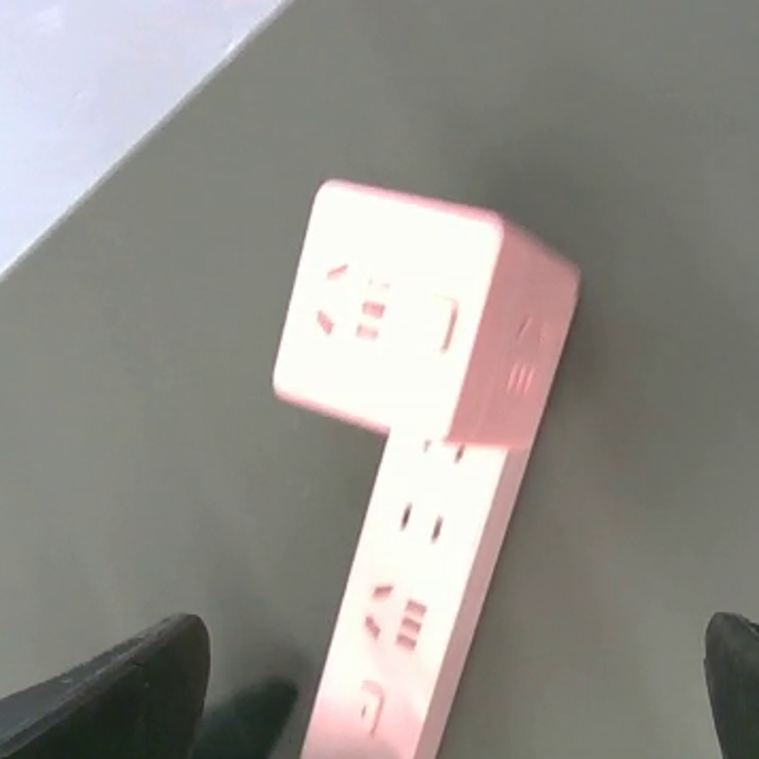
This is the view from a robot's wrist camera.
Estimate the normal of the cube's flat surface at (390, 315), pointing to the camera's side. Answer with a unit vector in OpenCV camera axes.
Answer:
x=-0.45, y=-0.06, z=-0.89
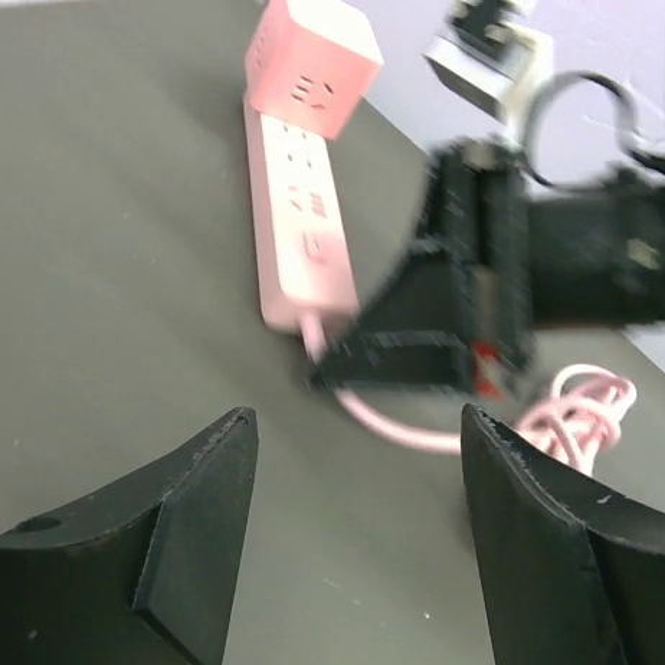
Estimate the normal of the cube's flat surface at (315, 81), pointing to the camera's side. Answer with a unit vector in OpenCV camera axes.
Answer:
x=0.14, y=0.82, z=-0.55
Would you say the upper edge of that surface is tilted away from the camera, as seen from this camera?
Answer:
No
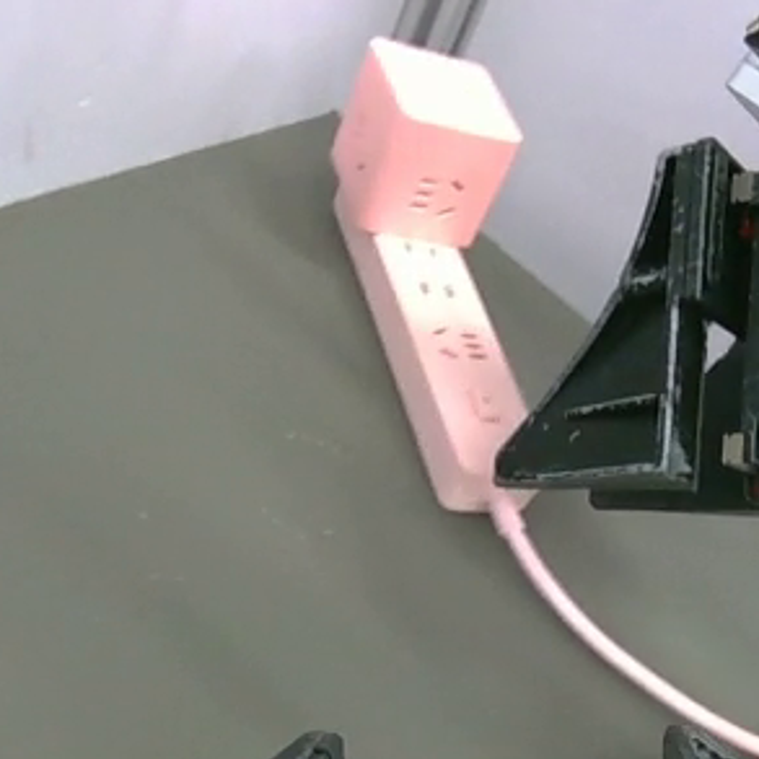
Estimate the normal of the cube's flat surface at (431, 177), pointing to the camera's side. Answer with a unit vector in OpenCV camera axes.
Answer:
x=0.18, y=0.64, z=-0.75
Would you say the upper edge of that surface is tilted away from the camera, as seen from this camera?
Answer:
No
